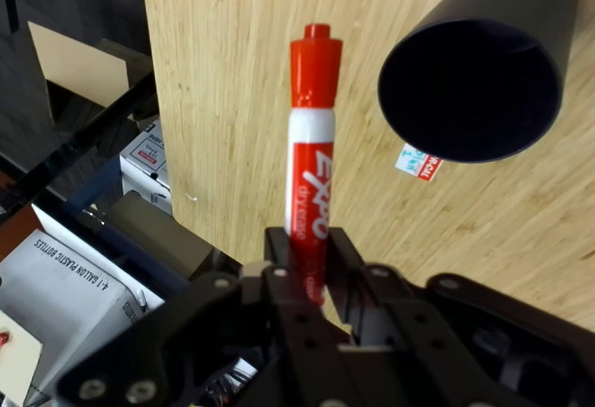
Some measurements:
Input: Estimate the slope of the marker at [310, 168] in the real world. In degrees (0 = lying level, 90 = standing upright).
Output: 30°
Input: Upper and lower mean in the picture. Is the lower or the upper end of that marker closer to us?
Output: the upper end
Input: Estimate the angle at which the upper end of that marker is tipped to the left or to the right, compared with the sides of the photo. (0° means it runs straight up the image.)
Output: 2° to the right
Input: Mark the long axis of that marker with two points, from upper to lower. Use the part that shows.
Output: [315, 23] and [305, 303]
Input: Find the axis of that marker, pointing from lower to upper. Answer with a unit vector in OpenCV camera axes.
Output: x=0.03, y=-0.96, z=-0.26
